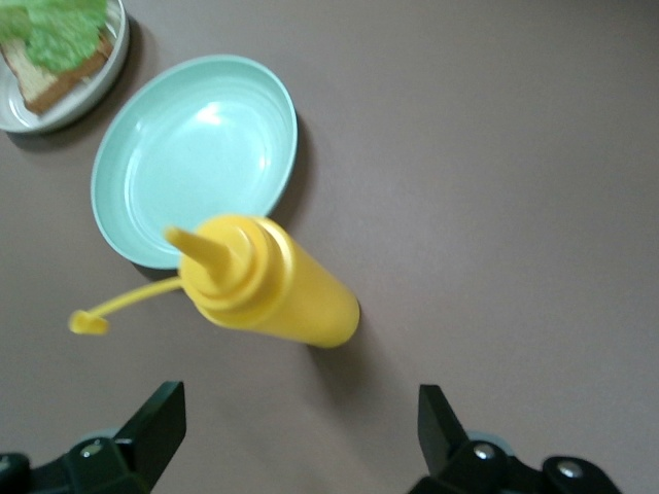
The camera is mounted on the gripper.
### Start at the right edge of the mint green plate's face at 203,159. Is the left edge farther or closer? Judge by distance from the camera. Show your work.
Normal (right, down, forward): [-0.27, -0.28, -0.92]
Result: Farther

